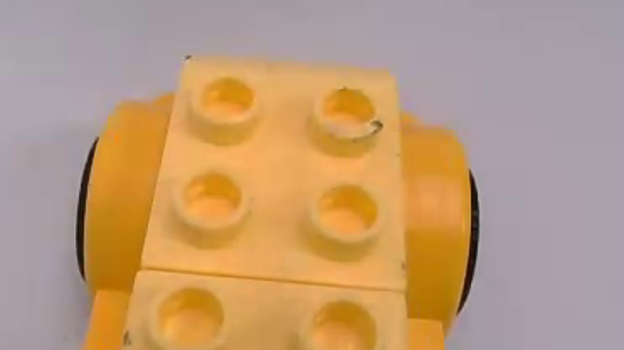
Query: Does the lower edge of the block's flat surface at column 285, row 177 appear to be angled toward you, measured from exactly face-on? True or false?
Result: True.
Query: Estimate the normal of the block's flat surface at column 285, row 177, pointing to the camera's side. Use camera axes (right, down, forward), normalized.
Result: [0.11, -0.57, -0.82]
